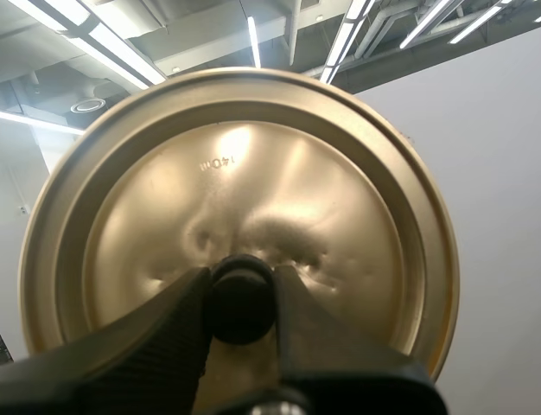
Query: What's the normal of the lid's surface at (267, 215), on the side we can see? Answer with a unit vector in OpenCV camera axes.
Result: [0.02, -0.02, -1.00]
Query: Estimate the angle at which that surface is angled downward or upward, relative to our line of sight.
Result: 0 degrees
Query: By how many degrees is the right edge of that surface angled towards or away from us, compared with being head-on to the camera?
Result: away by 1 degree
